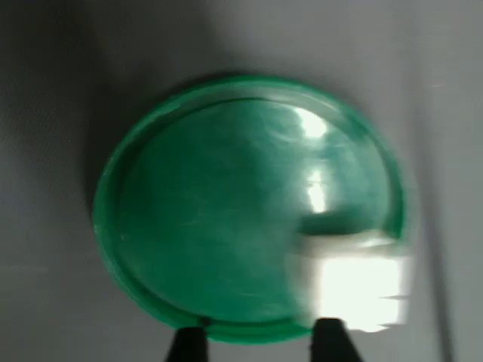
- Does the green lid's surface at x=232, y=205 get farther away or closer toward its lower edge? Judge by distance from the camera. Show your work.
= Normal (right, down, forward): [0.04, 0.42, -0.91]
Result: Farther away.
